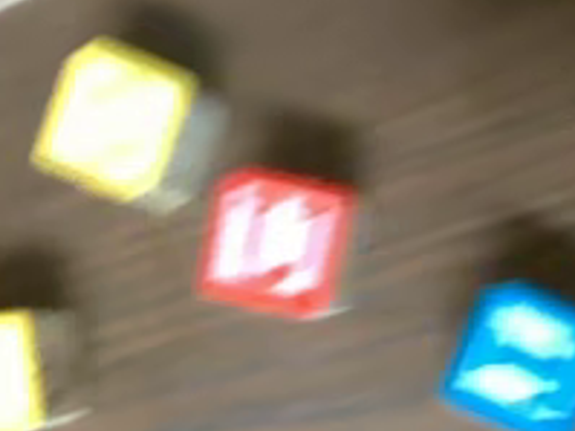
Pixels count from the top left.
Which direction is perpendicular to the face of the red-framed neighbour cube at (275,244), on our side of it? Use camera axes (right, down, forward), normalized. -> (-0.21, -0.08, -0.97)
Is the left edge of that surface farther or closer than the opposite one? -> farther
